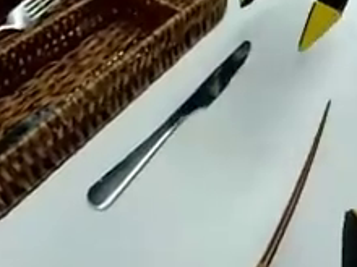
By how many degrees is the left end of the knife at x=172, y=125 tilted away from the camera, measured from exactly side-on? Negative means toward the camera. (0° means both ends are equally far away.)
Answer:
-32
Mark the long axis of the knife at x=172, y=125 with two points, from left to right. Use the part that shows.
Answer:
x=90, y=203 and x=251, y=45
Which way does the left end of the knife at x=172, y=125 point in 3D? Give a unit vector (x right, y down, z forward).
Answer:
[-0.61, 0.63, -0.48]
